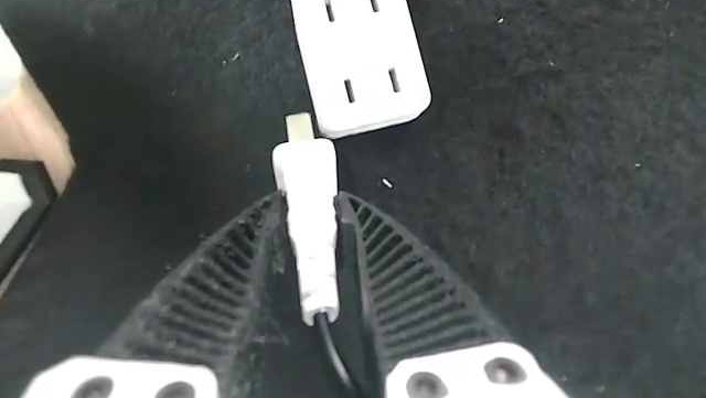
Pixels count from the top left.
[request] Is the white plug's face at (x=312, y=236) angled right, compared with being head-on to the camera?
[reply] yes
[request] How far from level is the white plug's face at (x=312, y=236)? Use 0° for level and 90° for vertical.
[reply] 24 degrees
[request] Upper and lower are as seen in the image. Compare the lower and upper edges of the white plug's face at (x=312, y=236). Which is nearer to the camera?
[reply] lower
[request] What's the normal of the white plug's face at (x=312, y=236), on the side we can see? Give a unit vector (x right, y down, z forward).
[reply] (0.21, -0.34, -0.92)
